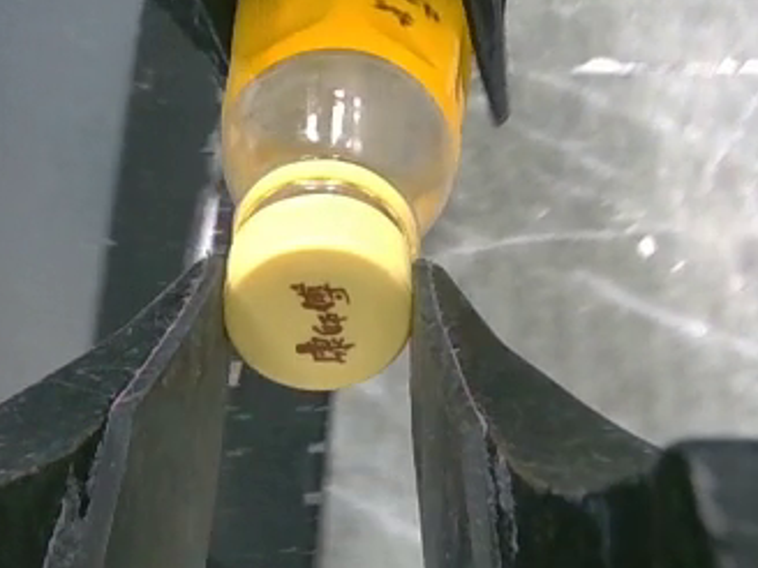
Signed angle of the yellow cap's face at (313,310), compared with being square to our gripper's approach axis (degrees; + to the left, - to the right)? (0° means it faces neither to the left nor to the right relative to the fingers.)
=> 0
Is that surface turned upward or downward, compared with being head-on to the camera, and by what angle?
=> Down by 41 deg
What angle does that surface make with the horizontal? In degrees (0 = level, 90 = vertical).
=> 52 deg
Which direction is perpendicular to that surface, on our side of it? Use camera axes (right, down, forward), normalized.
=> x=0.02, y=0.63, z=-0.77
